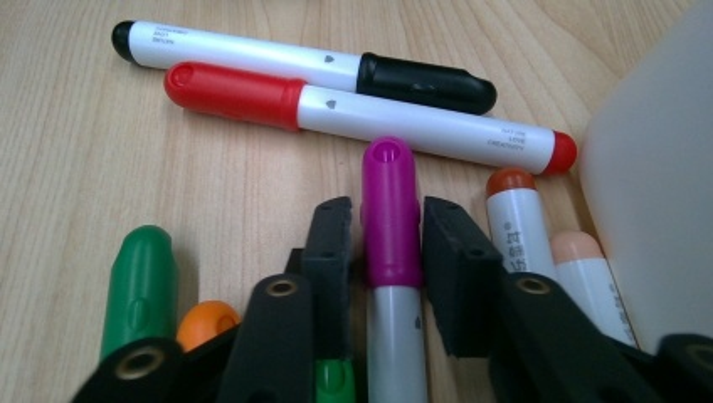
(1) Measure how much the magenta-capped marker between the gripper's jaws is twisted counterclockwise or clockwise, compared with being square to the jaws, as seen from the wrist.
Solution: Counterclockwise by 1°
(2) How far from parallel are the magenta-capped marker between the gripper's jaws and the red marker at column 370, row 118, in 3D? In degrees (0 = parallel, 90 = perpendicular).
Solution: 78°
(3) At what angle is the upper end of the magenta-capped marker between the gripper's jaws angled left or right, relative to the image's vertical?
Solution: Left by 3°
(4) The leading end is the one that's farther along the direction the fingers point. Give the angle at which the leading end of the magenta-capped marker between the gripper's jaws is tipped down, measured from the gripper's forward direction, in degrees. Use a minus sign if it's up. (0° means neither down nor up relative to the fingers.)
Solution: -51
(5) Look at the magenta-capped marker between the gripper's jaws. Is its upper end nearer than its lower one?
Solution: No
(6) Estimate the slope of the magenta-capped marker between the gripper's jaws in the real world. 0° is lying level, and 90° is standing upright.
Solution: 2°
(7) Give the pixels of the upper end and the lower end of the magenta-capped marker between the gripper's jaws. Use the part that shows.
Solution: column 385, row 137 and column 393, row 287
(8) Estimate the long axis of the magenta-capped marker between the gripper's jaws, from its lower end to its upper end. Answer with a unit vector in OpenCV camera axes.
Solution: [-0.01, -0.93, 0.36]
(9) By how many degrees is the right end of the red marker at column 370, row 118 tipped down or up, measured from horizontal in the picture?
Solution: Down by 11°
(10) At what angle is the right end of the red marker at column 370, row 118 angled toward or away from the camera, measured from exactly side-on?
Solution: Toward by 2°
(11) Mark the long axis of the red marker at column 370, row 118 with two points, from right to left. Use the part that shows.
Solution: column 575, row 159 and column 165, row 78
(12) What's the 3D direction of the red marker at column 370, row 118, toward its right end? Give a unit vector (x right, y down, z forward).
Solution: [0.98, 0.20, -0.02]
